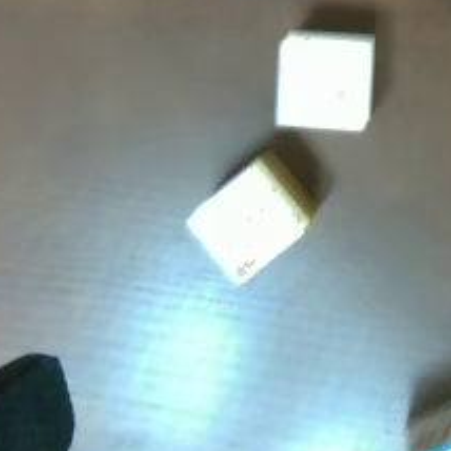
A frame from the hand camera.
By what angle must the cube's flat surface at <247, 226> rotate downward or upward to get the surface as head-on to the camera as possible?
turn it upward by 14°

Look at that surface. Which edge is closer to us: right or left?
the right edge

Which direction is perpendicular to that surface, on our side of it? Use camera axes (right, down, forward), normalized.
(-0.21, 0.24, -0.95)

